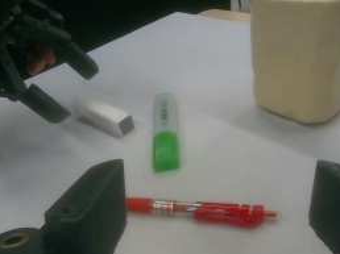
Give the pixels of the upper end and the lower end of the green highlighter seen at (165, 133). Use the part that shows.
(165, 93) and (165, 171)
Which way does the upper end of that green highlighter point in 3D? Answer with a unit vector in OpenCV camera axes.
(-0.01, -0.59, 0.80)
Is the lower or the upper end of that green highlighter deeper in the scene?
upper
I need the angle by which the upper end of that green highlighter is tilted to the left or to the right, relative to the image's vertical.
0 degrees
